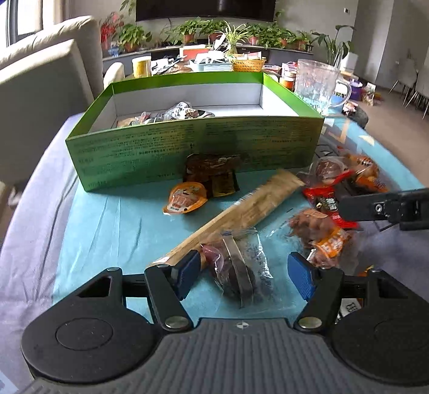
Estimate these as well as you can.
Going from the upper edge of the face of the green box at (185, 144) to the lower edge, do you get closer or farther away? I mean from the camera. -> Farther away
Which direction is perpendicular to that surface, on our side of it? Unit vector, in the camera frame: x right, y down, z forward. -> [0.17, 0.68, -0.71]
